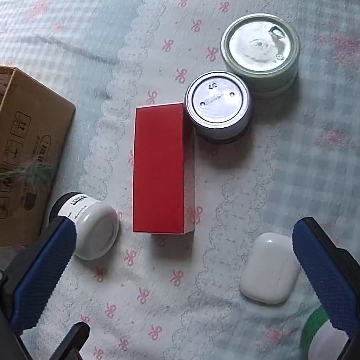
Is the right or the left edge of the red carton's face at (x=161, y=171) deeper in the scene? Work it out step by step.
Normal (right, down, forward): [-0.25, -0.10, -0.96]
Result: left
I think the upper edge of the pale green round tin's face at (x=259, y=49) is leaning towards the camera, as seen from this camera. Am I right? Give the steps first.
Normal (right, down, forward): [-0.32, -0.11, -0.94]
Result: nope
